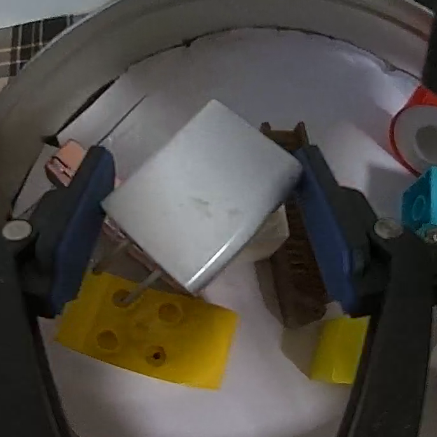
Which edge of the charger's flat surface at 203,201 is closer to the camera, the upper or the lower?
The lower edge.
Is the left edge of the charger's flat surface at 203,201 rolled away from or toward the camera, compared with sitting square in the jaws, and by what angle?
2 deg away from the camera.
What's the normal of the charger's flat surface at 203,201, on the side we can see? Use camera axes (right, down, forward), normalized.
x=0.02, y=-0.19, z=-0.98
